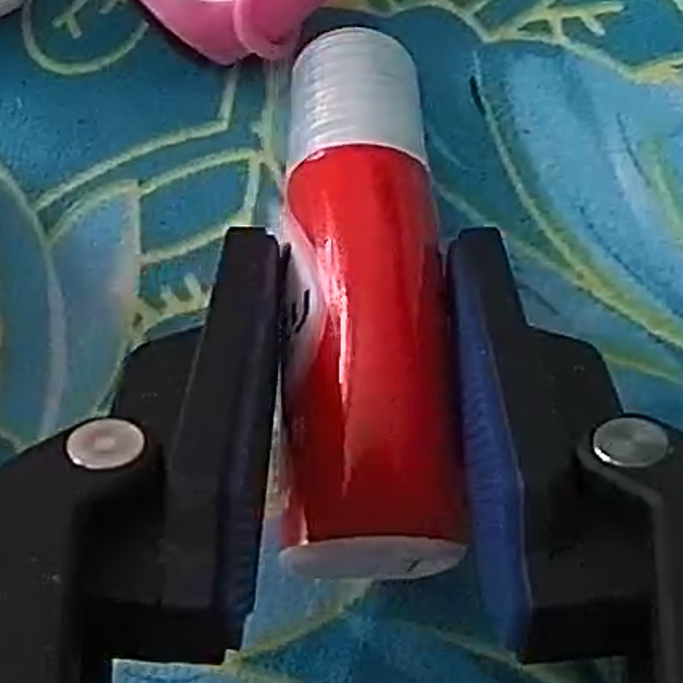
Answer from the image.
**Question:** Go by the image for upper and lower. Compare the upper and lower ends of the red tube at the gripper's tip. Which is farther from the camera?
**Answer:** Upper.

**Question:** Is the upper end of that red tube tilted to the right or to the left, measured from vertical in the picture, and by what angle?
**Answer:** 4° left.

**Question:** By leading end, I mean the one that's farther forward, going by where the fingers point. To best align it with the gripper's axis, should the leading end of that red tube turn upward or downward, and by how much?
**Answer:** Turn it 28° down.

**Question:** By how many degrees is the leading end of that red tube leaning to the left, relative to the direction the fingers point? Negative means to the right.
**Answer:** 3

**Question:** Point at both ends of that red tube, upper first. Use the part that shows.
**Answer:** [346, 29] and [381, 579]

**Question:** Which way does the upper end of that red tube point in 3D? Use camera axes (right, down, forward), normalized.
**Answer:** [-0.04, -0.88, 0.47]

